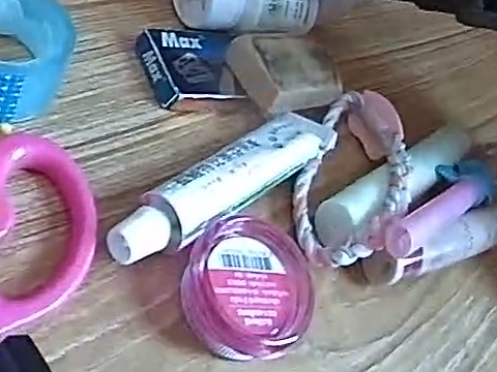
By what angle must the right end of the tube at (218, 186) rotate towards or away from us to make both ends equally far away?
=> Turn it 47° towards us.
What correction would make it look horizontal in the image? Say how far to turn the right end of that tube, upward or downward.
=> Turn it 32° downward.
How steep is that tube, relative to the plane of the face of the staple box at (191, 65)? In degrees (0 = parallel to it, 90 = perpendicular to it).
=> 3°.
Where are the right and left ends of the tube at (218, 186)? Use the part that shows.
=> (322, 118) and (109, 251)
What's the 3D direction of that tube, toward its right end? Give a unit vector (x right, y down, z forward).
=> x=0.58, y=-0.35, z=0.74
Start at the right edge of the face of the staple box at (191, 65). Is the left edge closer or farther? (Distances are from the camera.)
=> Closer.
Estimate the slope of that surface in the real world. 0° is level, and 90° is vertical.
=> 2°.
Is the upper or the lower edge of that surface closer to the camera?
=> The lower edge.
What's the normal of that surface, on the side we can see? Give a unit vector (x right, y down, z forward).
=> x=0.50, y=-0.51, z=-0.70
